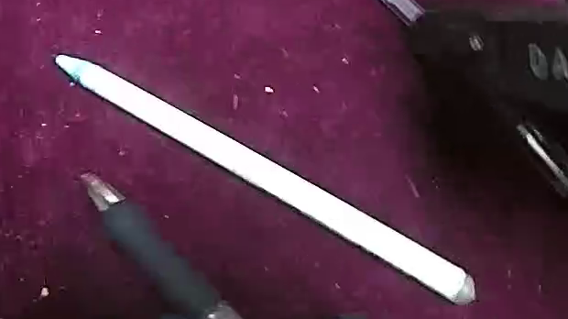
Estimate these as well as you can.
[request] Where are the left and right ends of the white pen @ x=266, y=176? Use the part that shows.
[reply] x=56, y=55 and x=476, y=298
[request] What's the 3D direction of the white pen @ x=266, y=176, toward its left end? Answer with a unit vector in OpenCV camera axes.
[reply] x=-0.84, y=-0.47, z=0.27
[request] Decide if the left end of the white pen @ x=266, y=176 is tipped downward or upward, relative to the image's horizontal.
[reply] Up.
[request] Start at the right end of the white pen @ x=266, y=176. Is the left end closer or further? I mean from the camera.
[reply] Further.
